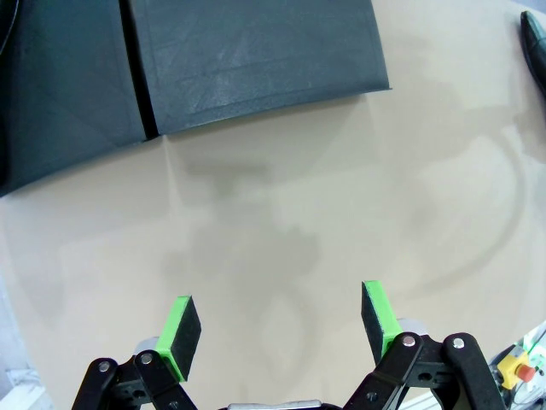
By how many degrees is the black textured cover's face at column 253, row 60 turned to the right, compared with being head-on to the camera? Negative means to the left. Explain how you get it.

Normal (right, down, forward): [0.16, 0.22, -0.96]
Result: 6

